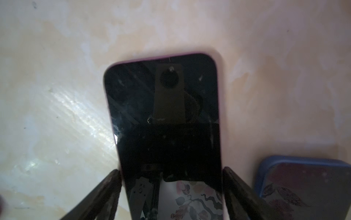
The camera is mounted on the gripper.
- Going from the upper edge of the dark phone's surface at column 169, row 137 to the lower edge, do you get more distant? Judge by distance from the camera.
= Yep
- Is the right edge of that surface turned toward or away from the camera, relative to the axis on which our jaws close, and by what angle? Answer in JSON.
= {"direction": "toward", "degrees": 1}
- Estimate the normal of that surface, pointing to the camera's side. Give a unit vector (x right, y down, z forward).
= [0.03, 0.20, -0.98]
